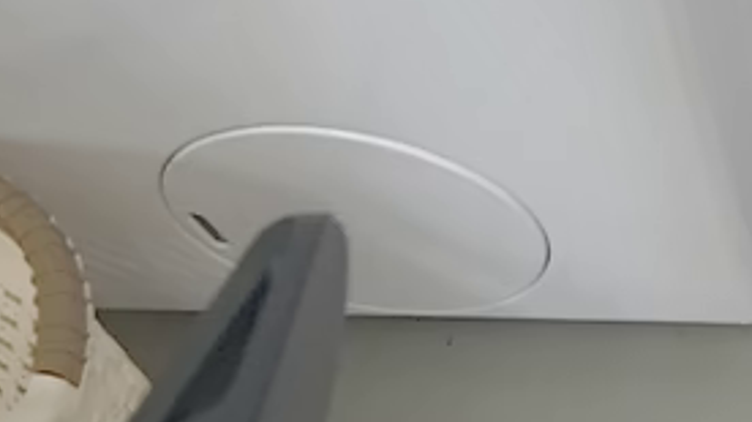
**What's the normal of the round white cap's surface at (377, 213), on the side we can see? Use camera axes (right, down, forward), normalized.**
(-0.19, 0.88, -0.44)

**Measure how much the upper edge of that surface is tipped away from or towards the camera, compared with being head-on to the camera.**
64° towards.

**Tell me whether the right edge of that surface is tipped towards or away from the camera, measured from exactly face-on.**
Towards.

